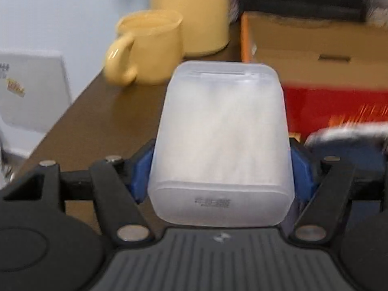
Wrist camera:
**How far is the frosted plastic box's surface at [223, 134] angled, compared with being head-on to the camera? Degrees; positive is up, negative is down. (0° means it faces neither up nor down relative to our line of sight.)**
35

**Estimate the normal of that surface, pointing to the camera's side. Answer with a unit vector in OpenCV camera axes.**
x=-0.05, y=-0.55, z=-0.83

